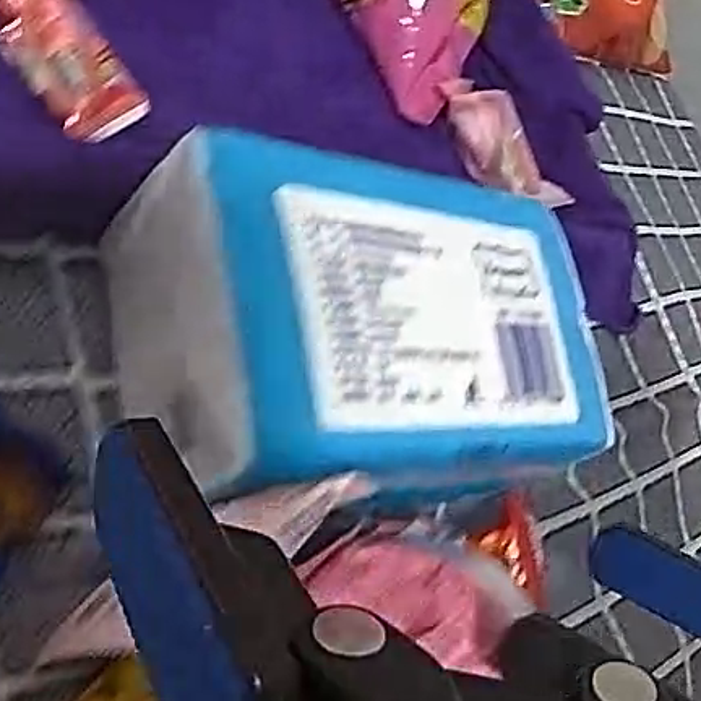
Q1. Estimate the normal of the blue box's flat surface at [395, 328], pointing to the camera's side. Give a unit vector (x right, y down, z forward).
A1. x=0.66, y=-0.34, z=-0.67

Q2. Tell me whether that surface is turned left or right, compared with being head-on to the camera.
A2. right

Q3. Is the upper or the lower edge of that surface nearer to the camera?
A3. the lower edge

